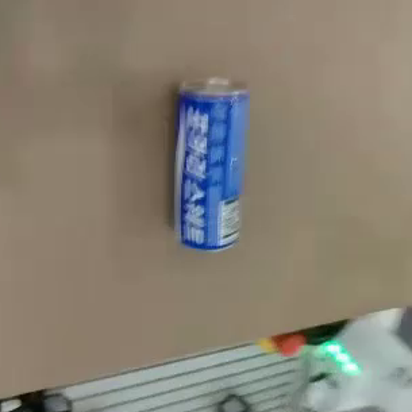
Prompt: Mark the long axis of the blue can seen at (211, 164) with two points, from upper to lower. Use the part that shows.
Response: (216, 78) and (208, 250)

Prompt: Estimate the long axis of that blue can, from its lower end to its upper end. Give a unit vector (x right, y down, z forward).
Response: (0.02, -0.91, -0.41)

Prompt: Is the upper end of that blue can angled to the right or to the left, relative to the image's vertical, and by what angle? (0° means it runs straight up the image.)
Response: 3° right.

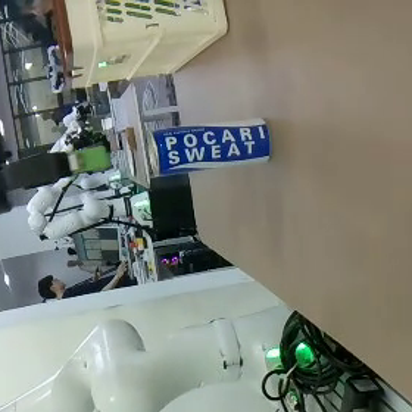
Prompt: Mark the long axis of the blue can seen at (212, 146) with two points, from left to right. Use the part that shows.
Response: (155, 155) and (269, 139)

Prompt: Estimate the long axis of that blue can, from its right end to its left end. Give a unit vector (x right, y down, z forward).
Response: (-0.95, 0.17, -0.25)

